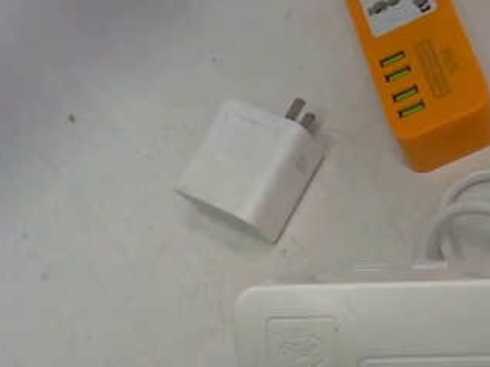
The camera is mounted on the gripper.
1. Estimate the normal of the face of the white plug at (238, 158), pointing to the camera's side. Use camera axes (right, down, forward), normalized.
(-0.49, -0.45, -0.75)
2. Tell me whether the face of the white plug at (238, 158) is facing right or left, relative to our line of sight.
Left.
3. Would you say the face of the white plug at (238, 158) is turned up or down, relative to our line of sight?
Up.
